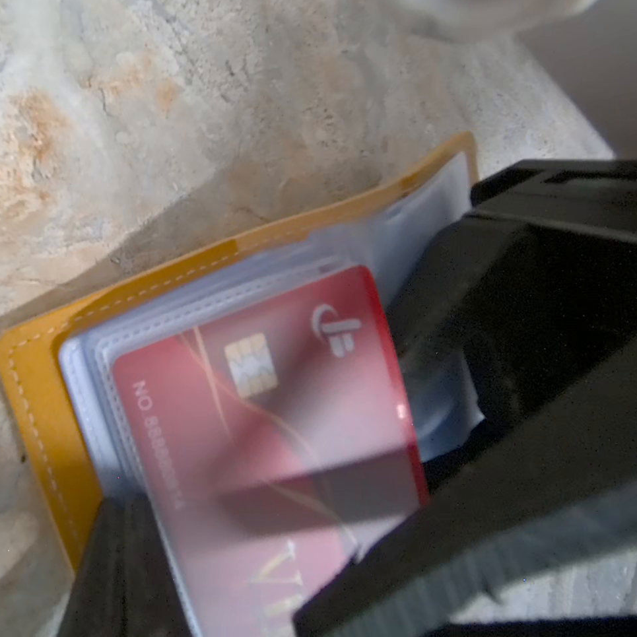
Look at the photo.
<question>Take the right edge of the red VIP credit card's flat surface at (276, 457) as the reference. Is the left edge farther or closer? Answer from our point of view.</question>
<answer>closer</answer>
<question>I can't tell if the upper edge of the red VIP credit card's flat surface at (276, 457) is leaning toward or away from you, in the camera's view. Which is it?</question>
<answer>toward me</answer>
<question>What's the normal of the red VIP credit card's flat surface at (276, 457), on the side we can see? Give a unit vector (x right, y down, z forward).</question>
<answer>x=0.39, y=0.18, z=-0.90</answer>
